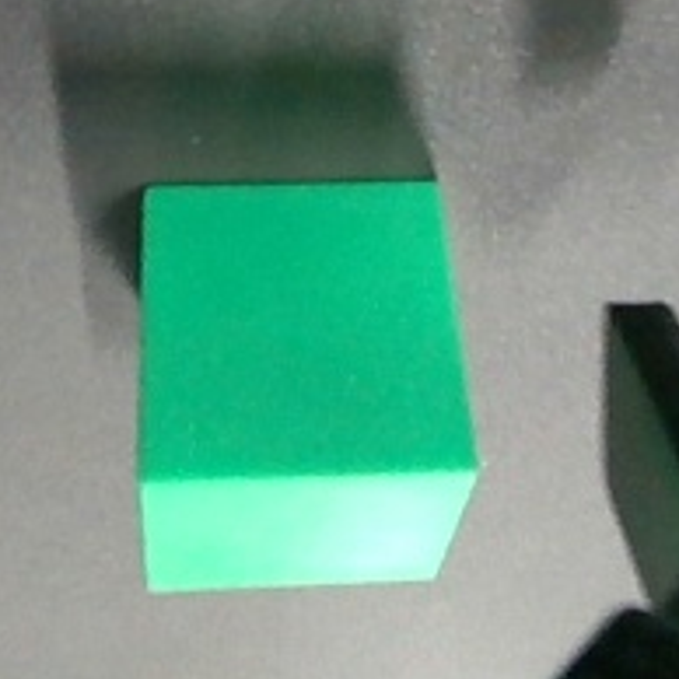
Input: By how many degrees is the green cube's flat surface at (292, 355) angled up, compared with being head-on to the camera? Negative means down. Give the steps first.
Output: Normal (right, down, forward): x=0.08, y=-0.42, z=-0.90
Result: 24
